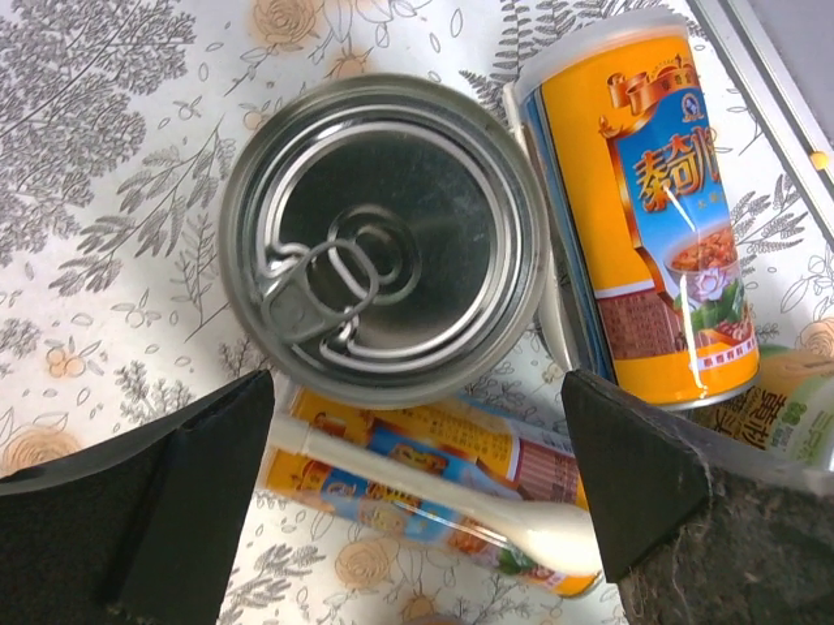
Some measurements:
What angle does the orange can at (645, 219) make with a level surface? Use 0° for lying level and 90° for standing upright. 0 degrees
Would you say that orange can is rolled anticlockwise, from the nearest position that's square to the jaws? Yes
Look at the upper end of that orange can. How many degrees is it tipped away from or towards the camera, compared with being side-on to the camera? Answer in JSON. {"direction": "towards", "degrees": 3}
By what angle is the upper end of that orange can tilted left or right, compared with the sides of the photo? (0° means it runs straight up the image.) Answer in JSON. {"direction": "left", "degrees": 14}
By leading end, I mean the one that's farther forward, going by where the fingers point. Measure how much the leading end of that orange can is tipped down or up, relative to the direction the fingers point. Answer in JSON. {"direction": "up", "degrees": 46}
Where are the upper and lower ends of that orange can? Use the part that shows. (595, 23) and (690, 407)
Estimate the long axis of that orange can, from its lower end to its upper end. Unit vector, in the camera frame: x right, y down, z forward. x=-0.29, y=-0.95, z=-0.09
